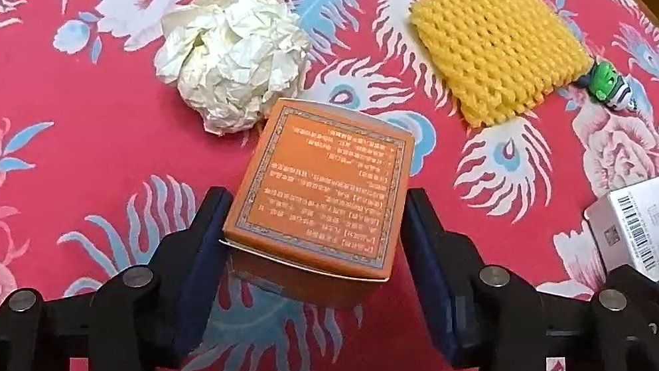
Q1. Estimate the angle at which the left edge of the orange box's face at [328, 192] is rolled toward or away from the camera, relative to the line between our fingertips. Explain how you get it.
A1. Normal (right, down, forward): (0.15, -0.46, -0.88)
Line between the fingertips: (1.00, 0.00, 0.03)
Result: Toward by 7 degrees

